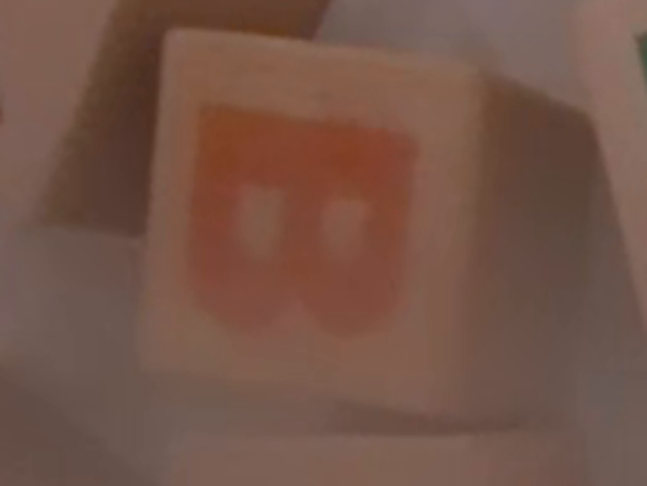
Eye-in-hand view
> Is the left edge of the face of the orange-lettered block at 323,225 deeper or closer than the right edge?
Deeper.
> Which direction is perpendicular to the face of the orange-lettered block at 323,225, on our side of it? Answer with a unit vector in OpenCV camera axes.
[-0.47, -0.07, -0.88]
